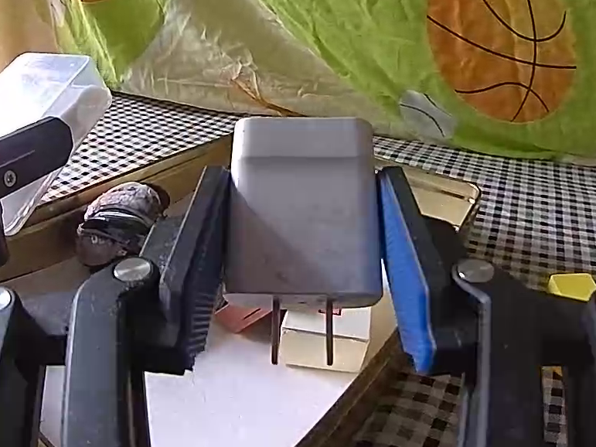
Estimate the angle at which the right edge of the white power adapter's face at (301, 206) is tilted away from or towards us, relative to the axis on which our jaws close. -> Towards by 2 degrees.
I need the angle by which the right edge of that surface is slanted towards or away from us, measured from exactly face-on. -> Towards by 2 degrees.
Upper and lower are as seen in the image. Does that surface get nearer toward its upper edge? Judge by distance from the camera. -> No.
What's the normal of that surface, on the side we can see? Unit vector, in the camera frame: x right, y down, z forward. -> (-0.04, -0.26, -0.96)
